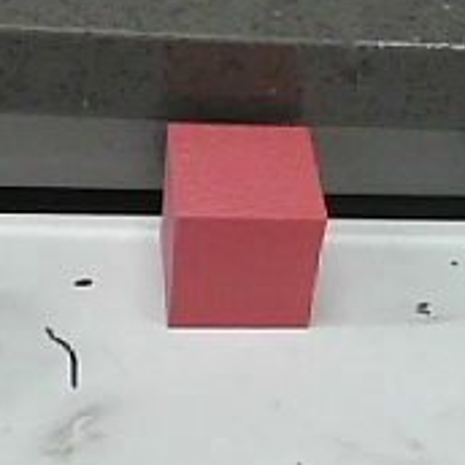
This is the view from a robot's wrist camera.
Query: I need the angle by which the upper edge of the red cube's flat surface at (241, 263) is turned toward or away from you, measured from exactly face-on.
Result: Toward by 43 deg.
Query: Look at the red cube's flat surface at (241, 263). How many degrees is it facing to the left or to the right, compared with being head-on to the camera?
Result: Right by 6 deg.
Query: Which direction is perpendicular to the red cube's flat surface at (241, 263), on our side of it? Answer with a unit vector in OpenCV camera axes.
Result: x=0.07, y=0.66, z=-0.75
